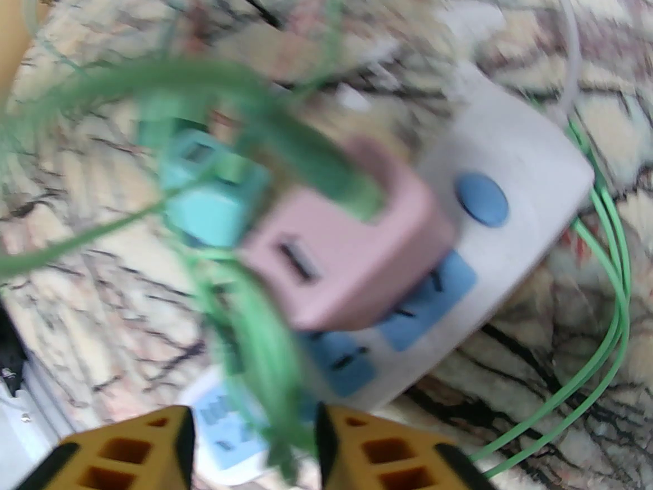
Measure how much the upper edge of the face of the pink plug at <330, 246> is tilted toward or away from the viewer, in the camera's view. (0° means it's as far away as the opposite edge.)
13 deg away

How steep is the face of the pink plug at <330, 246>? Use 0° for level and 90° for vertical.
6 deg

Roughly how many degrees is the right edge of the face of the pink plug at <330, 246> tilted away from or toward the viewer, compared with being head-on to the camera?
19 deg toward

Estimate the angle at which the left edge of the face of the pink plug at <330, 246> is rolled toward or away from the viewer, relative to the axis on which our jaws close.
29 deg away

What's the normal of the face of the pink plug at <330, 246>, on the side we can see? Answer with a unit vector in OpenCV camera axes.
[-0.33, -0.21, -0.92]

